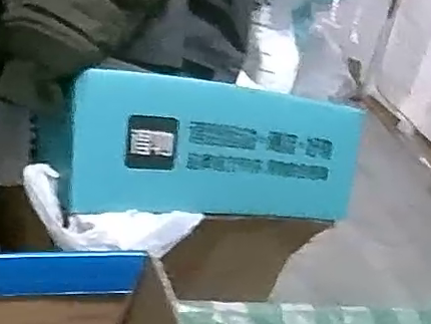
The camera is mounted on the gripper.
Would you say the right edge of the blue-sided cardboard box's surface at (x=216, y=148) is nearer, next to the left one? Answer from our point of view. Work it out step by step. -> Normal (right, down, forward): x=0.52, y=0.24, z=-0.82
Result: No.
